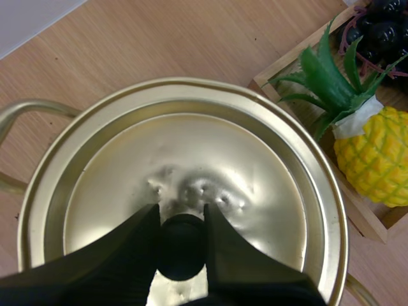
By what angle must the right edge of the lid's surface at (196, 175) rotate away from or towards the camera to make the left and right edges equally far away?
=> Turn it 2° away from the camera.
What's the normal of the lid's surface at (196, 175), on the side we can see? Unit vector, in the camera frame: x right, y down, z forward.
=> [0.00, -0.04, -1.00]
